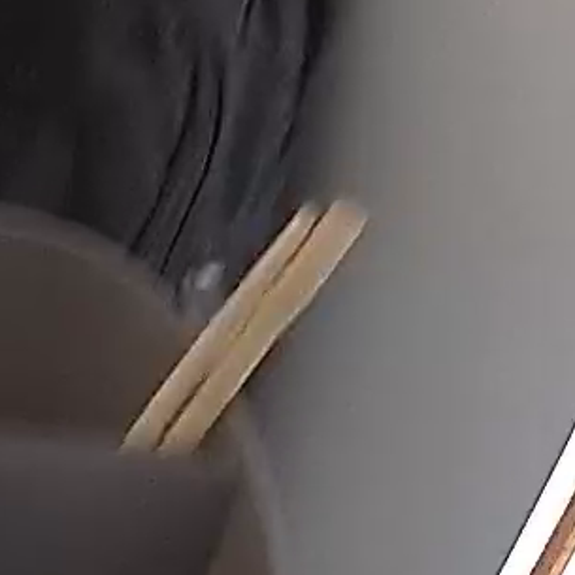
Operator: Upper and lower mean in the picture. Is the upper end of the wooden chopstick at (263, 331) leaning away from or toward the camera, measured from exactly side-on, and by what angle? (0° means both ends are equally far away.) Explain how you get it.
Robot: Ends: upper (355, 205); lower (170, 458)
Axis, lower to upper (right, down, forward): (0.59, -0.80, -0.10)
Result: toward by 8 degrees
